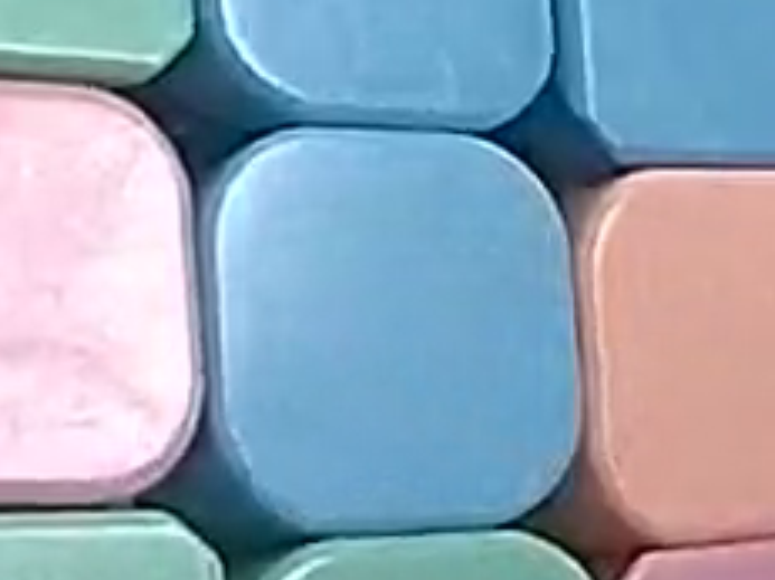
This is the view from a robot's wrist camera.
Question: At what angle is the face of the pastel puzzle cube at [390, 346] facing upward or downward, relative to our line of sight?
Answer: 5° upward

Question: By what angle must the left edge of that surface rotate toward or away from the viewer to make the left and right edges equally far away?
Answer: Turn it 26° away from the viewer

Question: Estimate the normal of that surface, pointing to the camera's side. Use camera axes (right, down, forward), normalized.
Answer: (0.44, -0.11, -0.89)

